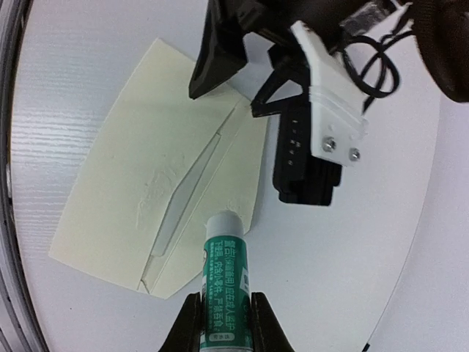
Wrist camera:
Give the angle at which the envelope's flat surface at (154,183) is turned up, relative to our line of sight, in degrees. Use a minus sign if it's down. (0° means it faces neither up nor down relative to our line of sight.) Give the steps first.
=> Normal (right, down, forward): [0.41, 0.22, -0.89]
Result: -14
